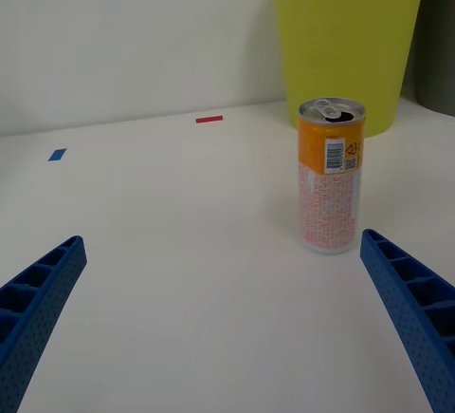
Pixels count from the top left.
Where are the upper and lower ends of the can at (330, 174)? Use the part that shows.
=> (332, 98) and (329, 252)
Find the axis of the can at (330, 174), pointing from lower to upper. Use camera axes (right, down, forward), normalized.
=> (-0.10, -0.81, -0.57)
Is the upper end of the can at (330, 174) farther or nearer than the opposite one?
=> nearer
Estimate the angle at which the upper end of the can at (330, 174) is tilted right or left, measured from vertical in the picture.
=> right by 1 deg
